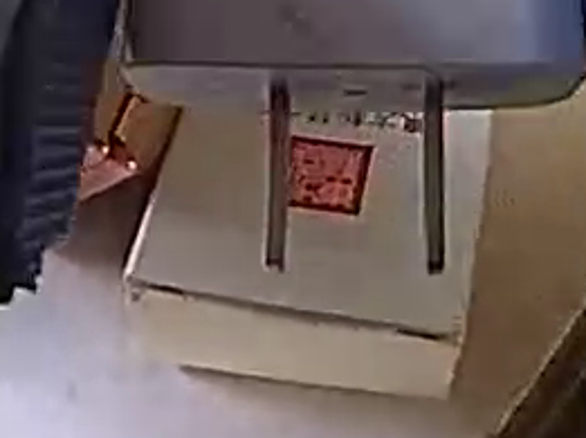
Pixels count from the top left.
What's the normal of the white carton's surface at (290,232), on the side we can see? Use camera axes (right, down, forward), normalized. (-0.07, -0.46, -0.89)
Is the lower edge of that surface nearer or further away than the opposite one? Nearer.
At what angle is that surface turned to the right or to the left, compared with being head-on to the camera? To the left by 4 deg.
